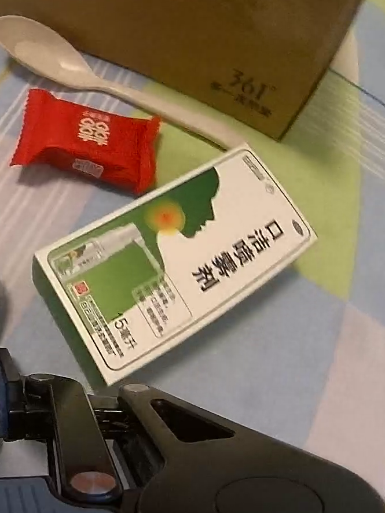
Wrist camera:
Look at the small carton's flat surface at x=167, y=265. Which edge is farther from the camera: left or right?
the right edge

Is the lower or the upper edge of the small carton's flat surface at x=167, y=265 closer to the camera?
the lower edge

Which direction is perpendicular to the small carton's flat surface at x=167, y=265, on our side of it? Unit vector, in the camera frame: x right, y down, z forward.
x=0.32, y=-0.35, z=-0.88

